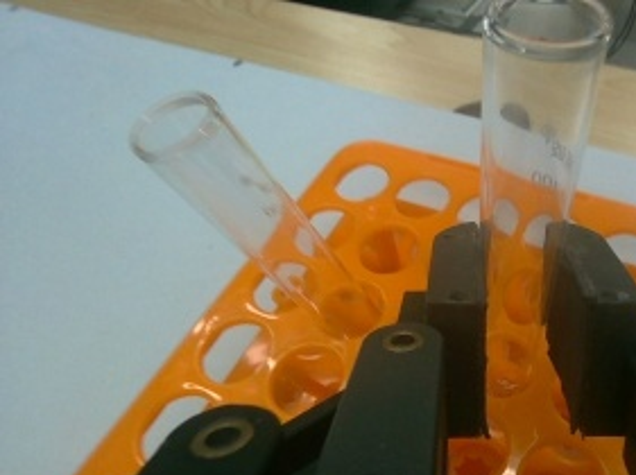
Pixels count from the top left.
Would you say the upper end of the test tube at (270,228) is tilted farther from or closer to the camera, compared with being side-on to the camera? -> closer
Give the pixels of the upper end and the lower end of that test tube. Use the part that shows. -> (152,107) and (369,329)
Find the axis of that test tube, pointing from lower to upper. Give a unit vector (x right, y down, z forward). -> x=-0.43, y=-0.52, z=-0.74
